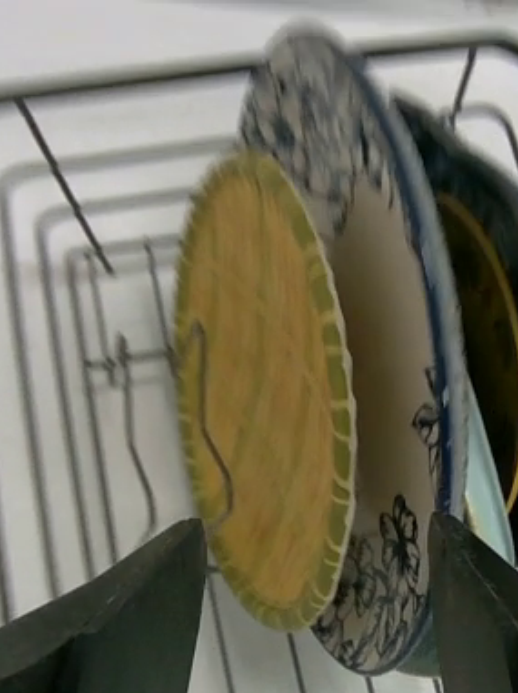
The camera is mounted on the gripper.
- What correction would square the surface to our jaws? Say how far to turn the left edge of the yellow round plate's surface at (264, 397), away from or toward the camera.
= turn it 57 degrees toward the camera
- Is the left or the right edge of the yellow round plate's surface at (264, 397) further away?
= the left edge
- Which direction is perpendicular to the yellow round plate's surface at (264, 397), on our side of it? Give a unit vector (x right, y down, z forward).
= [-0.90, 0.03, -0.43]
